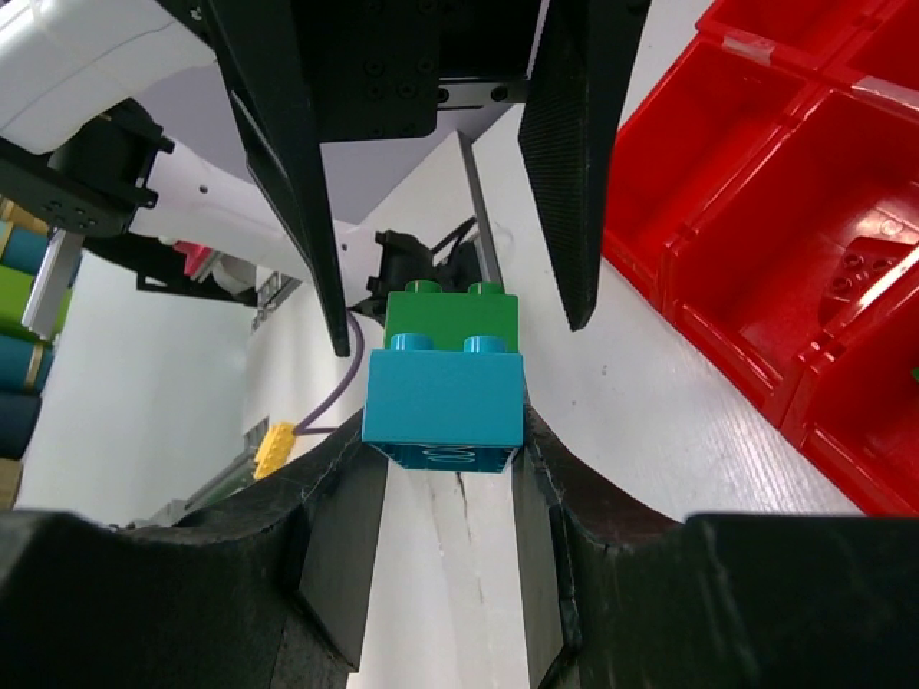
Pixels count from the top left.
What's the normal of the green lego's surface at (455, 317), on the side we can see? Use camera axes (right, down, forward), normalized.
[0.05, -0.30, -0.95]

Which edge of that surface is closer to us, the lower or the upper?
lower

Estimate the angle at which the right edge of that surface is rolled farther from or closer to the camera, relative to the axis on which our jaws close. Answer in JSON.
{"direction": "farther", "degrees": 5}

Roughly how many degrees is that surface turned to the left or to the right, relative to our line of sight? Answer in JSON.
{"direction": "right", "degrees": 3}

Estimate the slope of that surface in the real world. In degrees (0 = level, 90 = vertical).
50 degrees

